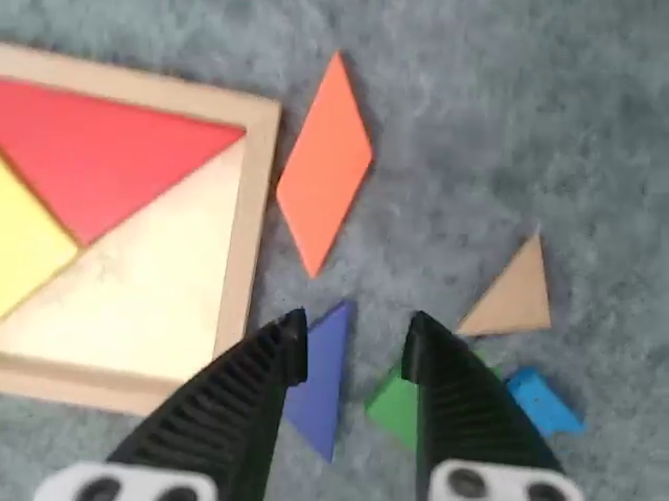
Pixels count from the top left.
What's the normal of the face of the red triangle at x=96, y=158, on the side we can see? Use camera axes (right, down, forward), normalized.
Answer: x=0.03, y=0.24, z=-0.97
